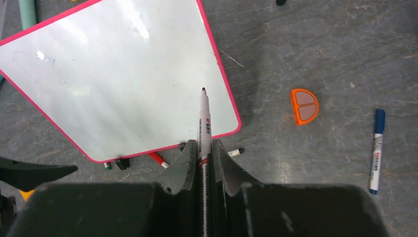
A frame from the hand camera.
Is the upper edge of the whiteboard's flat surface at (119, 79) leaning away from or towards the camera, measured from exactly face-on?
towards the camera

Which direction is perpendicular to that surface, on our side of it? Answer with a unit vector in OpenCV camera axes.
(-0.05, 0.62, -0.78)

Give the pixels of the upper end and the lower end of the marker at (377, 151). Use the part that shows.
(381, 109) and (373, 194)

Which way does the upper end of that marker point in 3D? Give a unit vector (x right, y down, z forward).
(0.16, -0.98, 0.09)

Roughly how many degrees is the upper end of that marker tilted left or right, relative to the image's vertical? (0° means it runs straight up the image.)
right by 5 degrees

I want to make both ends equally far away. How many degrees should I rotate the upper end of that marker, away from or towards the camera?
turn it towards the camera by 3 degrees

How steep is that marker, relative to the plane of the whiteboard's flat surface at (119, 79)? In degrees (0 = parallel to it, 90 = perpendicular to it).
44 degrees

